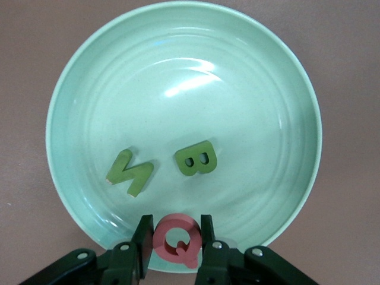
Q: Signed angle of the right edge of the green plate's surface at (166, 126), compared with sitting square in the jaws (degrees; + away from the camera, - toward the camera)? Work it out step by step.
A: Normal (right, down, forward): x=0.02, y=0.15, z=-0.99
Line between the fingertips: x=1.00, y=-0.01, z=0.00
Result: 1
